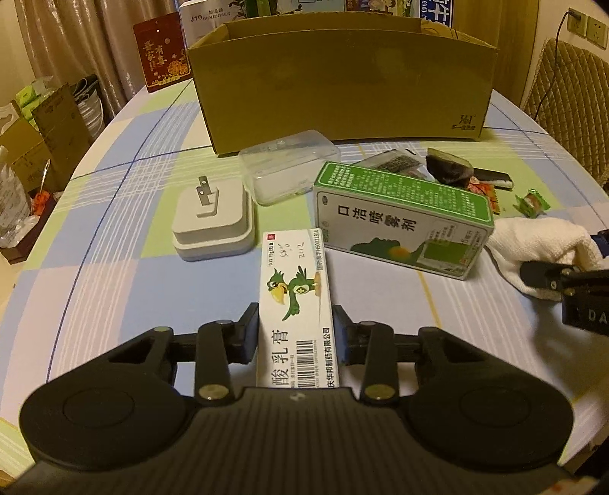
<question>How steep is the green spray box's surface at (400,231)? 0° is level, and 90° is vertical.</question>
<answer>87°</answer>
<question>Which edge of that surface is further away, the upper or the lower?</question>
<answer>lower</answer>
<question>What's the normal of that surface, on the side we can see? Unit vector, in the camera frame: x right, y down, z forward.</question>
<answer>[-0.35, 0.71, -0.61]</answer>
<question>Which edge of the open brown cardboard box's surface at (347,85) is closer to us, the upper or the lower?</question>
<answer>upper</answer>
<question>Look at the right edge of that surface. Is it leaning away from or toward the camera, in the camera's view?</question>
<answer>away</answer>
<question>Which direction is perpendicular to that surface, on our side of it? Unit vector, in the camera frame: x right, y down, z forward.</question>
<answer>[0.10, 0.79, -0.60]</answer>
